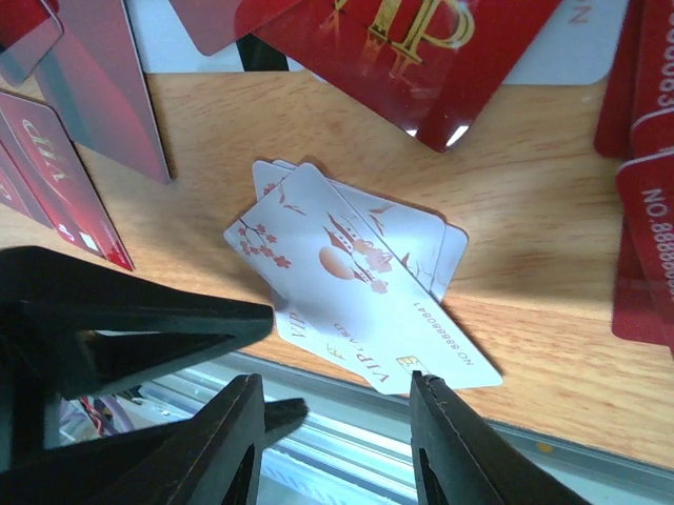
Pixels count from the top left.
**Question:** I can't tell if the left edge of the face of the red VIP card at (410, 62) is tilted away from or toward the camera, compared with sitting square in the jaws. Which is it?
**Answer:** away

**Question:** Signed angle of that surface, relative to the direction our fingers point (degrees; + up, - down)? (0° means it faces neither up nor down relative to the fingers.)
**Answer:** -18

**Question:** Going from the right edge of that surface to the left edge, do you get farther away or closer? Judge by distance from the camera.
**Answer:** farther away

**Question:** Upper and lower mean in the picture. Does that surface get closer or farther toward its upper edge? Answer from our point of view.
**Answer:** closer

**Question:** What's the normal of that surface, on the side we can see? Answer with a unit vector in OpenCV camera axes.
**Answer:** (-0.47, 0.62, -0.63)

